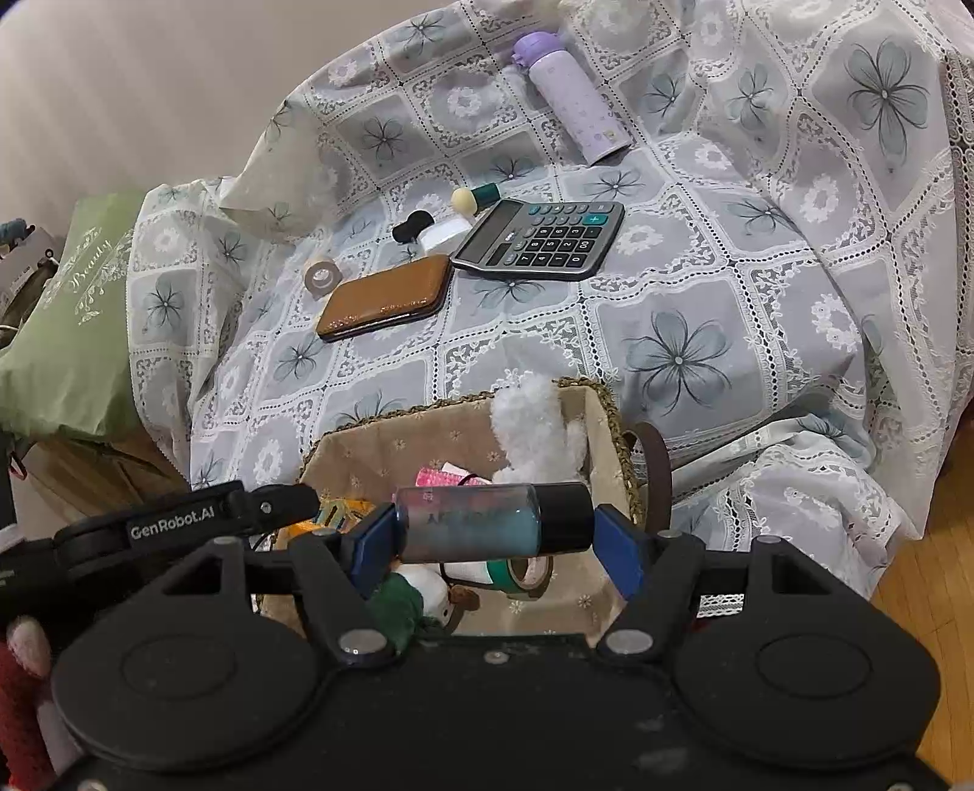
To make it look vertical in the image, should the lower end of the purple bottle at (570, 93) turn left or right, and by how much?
Turn it left by 33 degrees
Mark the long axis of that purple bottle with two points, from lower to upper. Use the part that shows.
(608, 155) and (529, 33)
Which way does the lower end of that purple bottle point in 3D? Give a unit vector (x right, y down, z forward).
x=0.48, y=0.85, z=0.22
